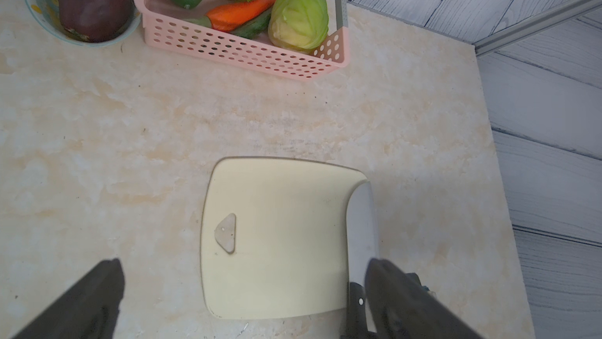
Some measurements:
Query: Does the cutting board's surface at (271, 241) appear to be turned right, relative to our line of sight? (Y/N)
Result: Y
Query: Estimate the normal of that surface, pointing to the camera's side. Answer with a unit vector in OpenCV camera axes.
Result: (0.59, -0.05, -0.81)
